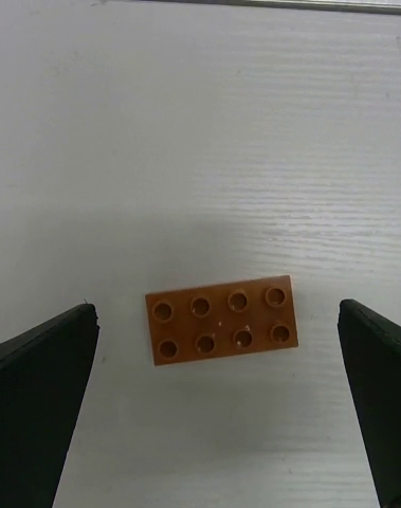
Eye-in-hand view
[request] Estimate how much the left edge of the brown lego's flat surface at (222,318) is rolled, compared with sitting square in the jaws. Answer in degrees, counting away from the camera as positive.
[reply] 2
